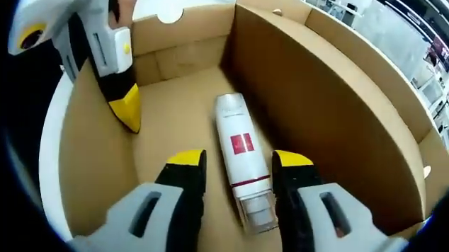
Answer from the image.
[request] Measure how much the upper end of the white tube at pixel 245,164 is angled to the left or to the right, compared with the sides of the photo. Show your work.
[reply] Ends: upper 225,94; lower 265,231
Result: left by 16°
